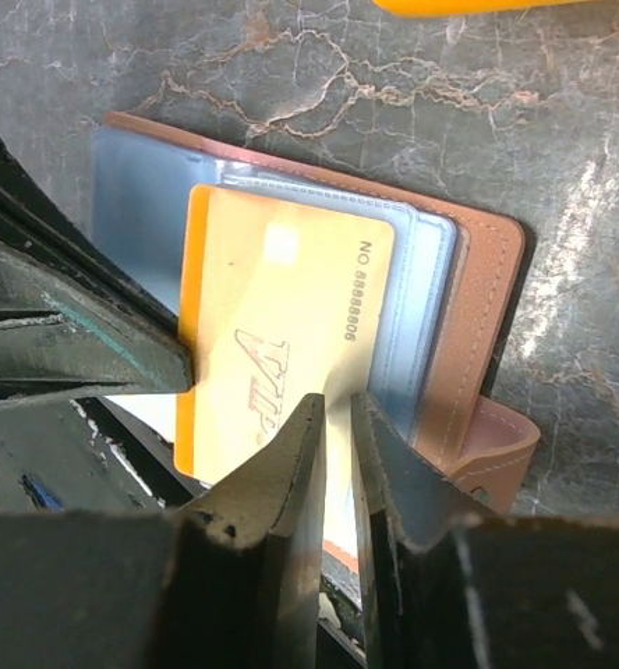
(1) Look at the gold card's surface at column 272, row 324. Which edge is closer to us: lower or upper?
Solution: Upper.
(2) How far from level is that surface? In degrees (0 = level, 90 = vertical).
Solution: 22 degrees.
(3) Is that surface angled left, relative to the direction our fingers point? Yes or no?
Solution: Yes.
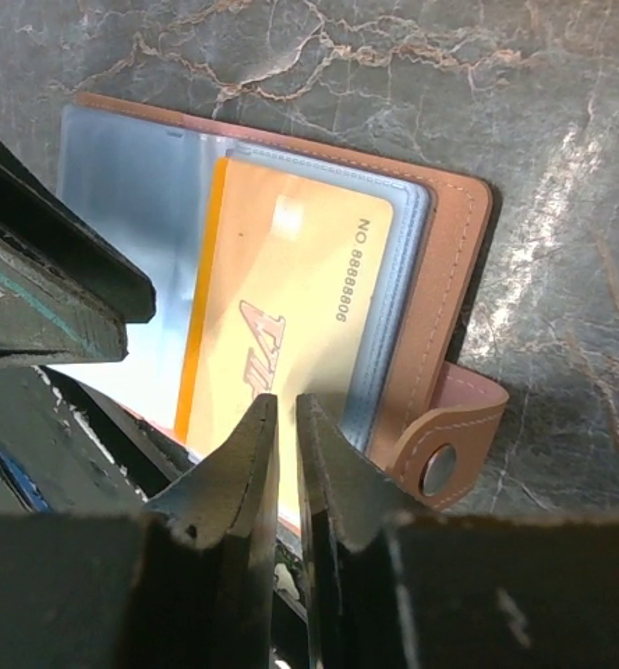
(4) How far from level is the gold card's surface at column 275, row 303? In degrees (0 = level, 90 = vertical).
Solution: 1 degree.
